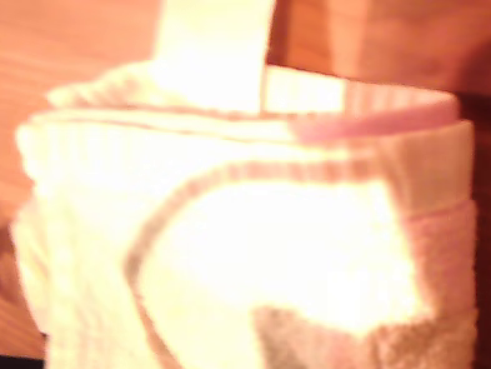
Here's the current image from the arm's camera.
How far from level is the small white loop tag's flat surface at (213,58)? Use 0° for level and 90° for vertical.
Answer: 12 degrees
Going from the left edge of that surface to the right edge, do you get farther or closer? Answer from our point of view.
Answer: closer
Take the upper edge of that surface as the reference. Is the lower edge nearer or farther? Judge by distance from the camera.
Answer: nearer
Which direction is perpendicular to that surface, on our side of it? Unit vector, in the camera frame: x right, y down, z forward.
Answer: (-0.60, -0.11, -0.79)
